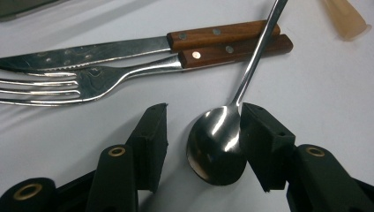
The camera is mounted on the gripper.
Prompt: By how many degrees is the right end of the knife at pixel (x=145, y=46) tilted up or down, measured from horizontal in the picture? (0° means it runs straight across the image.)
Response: 9° up.

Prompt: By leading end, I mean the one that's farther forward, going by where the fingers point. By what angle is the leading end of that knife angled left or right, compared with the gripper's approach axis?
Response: 70° right.

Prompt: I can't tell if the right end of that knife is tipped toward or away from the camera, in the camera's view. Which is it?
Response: Away.

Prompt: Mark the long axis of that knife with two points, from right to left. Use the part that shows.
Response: (x=265, y=27) and (x=0, y=69)

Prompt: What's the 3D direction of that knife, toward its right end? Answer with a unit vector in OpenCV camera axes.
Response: (0.93, -0.24, 0.27)

